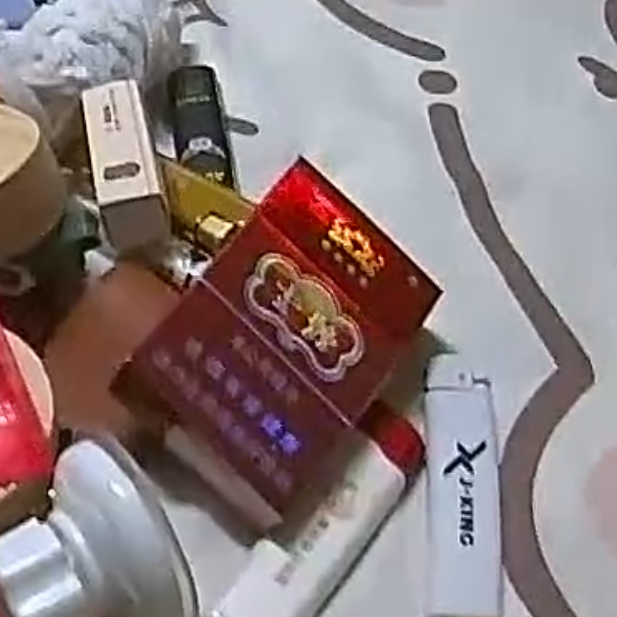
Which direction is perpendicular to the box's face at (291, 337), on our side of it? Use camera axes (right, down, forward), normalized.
x=0.38, y=-0.42, z=-0.82
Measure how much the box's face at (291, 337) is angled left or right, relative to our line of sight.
24 degrees right
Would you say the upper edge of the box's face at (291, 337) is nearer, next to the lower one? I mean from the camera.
No
